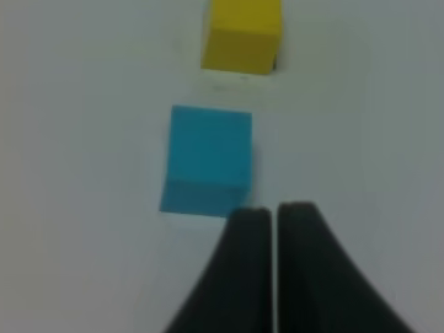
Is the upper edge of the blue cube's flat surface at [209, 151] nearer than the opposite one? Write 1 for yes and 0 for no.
0
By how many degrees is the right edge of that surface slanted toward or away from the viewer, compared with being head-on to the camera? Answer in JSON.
{"direction": "away", "degrees": 10}
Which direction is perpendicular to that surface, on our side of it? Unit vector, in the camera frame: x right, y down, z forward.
[0.17, -0.42, -0.89]
